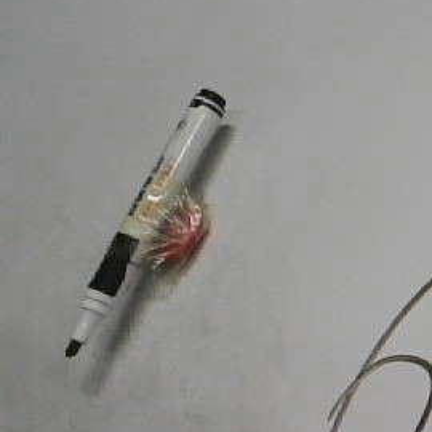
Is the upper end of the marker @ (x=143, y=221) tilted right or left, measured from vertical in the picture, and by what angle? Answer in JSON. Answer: {"direction": "right", "degrees": 30}
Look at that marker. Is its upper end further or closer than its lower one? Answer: Further
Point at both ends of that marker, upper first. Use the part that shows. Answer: (x=216, y=93) and (x=67, y=356)
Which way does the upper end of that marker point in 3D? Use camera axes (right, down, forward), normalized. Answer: x=0.45, y=-0.87, z=0.18
